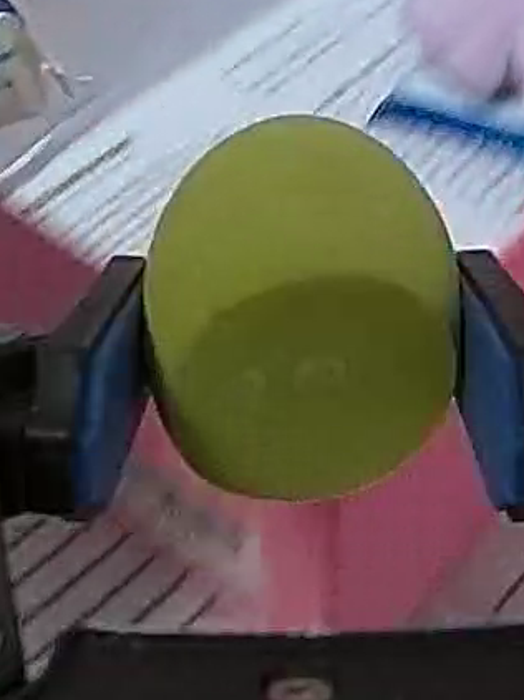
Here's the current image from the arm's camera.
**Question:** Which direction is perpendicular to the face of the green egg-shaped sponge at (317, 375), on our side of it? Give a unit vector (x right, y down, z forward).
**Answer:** (0.11, 0.52, -0.85)

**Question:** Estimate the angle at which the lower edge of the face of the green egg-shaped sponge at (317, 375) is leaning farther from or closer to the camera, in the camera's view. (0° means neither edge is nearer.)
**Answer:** farther from the camera by 33°

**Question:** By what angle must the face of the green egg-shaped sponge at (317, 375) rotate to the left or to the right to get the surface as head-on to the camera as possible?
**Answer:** turn it to the left by 10°

